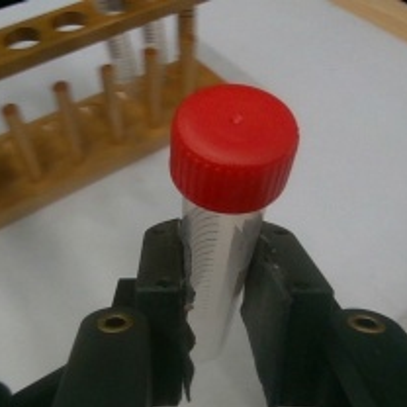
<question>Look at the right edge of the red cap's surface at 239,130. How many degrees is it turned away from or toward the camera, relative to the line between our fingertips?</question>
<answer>away by 1°</answer>
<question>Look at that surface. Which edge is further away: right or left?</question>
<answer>right</answer>
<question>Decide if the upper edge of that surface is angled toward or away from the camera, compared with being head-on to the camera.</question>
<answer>away</answer>
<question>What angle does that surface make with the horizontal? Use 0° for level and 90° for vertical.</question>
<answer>4°</answer>
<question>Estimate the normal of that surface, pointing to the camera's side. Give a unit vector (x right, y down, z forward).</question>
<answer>[0.08, -0.58, -0.81]</answer>
